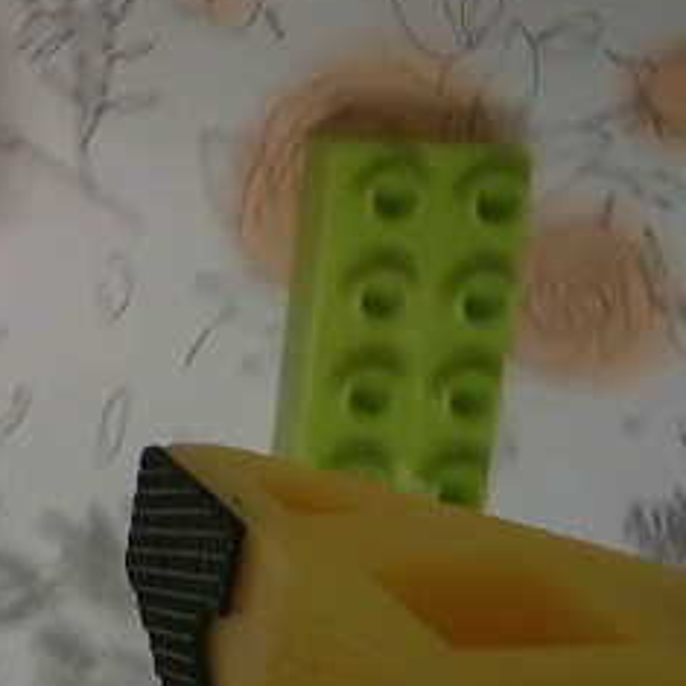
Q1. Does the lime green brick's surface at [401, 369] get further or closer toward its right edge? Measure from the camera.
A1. Further

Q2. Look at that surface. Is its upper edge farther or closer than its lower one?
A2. Closer

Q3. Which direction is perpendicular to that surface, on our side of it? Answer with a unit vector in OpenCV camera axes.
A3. x=0.39, y=0.36, z=-0.85

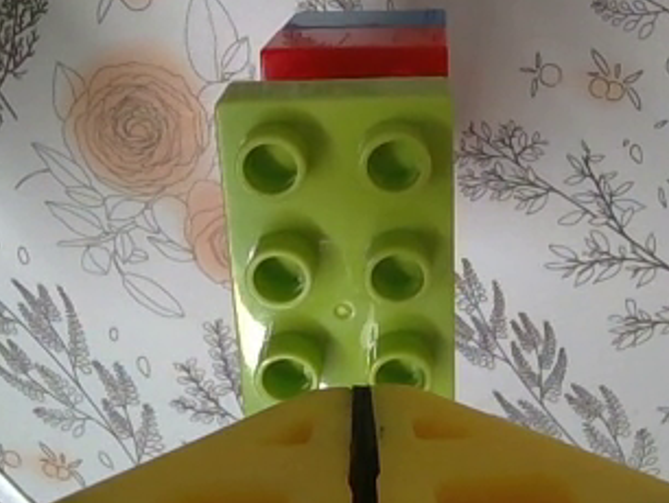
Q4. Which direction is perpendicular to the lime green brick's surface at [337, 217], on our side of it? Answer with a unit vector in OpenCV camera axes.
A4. x=-0.07, y=0.45, z=-0.89

